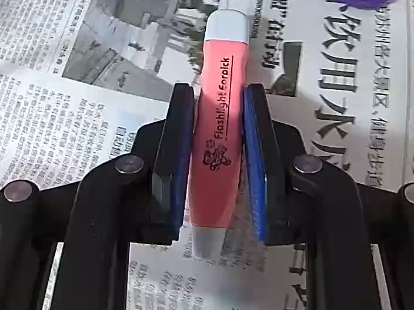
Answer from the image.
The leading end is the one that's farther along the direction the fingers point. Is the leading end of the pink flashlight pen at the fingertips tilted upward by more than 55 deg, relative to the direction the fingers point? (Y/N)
N
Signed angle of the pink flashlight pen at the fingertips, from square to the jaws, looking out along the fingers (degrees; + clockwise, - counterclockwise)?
7
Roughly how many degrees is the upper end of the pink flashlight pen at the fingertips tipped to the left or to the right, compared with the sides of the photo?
to the right by 5 deg
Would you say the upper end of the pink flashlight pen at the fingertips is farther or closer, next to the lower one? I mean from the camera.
farther
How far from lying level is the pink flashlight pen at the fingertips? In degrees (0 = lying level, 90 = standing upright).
1 deg
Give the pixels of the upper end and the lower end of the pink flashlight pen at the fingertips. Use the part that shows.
(229, 8) and (206, 259)
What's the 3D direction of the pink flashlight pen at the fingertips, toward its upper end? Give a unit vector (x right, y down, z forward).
(0.10, -0.99, 0.08)
